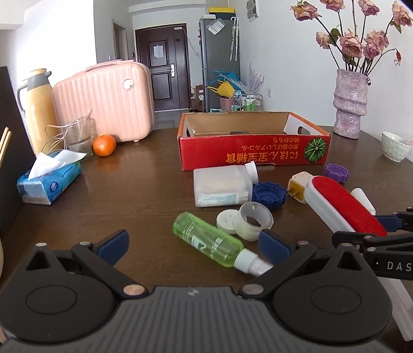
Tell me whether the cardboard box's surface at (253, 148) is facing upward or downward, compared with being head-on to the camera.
Down
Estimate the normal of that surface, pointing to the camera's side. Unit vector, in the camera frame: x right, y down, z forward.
[0.07, 0.54, -0.84]
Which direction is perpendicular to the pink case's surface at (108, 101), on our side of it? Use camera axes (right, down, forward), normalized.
[0.14, 0.50, -0.86]
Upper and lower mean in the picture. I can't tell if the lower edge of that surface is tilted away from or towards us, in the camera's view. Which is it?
Away
